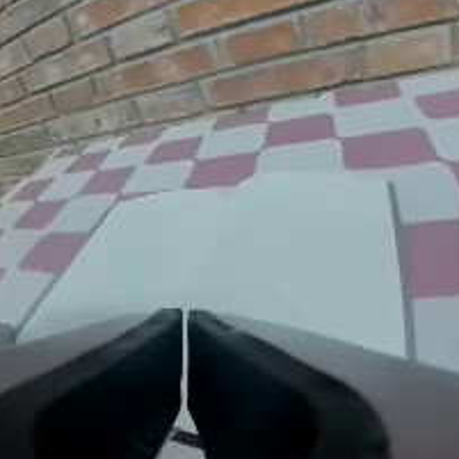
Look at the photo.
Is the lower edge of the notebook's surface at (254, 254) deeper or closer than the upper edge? Closer.
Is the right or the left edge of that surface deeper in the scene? Left.
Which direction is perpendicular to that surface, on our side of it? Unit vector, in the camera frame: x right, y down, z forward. [-0.30, -0.72, -0.63]
